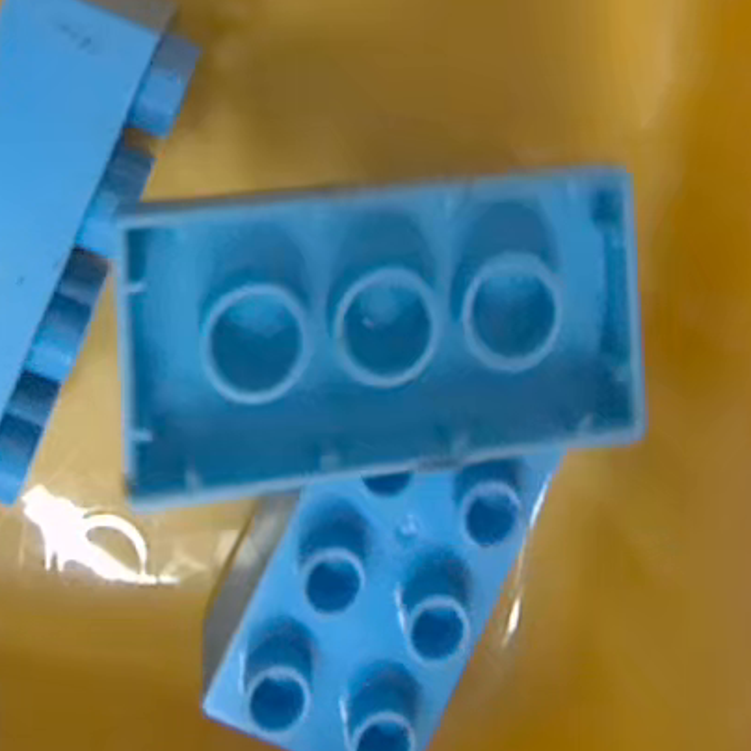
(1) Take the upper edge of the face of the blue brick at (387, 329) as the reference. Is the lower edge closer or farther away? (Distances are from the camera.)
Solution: farther away
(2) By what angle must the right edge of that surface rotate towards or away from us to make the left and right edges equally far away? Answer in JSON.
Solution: {"turn": "towards", "degrees": 9}
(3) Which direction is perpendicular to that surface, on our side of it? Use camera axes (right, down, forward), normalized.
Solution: [0.13, 0.32, -0.94]
